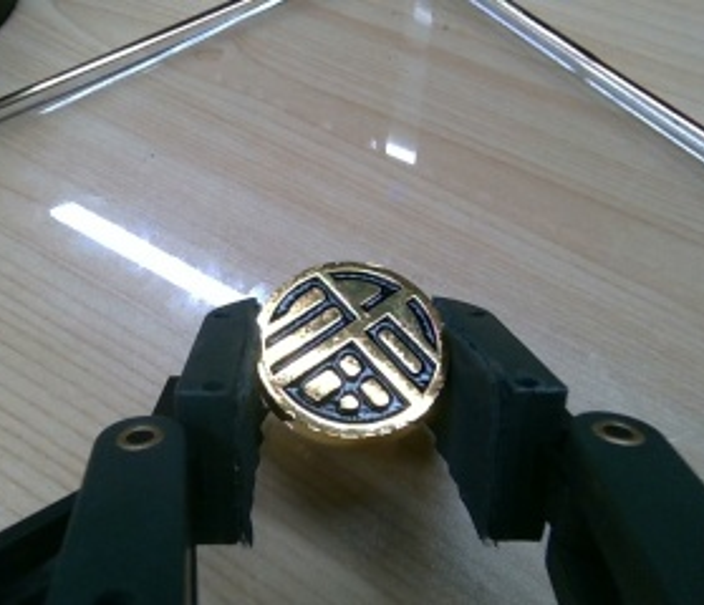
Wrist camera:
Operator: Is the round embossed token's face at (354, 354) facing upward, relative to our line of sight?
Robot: yes
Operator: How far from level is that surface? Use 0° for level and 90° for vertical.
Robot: 6 degrees
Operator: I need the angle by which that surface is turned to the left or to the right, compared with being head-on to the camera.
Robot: to the right by 1 degree
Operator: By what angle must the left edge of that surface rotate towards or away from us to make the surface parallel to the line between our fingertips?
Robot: turn it towards us by 5 degrees
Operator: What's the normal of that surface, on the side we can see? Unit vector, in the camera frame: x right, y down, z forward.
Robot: x=0.01, y=-0.52, z=-0.85
